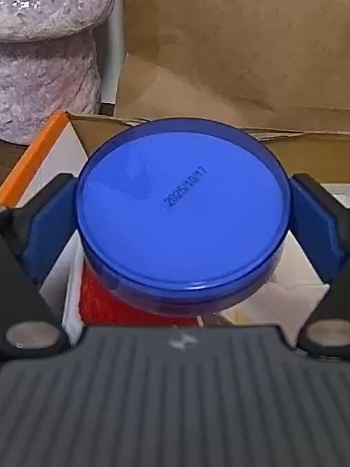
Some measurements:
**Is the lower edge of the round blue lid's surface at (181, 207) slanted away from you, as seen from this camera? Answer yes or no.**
No.

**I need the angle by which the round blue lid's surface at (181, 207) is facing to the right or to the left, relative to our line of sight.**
1° left.

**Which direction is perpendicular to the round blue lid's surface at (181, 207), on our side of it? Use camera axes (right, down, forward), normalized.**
[-0.03, -0.53, -0.85]

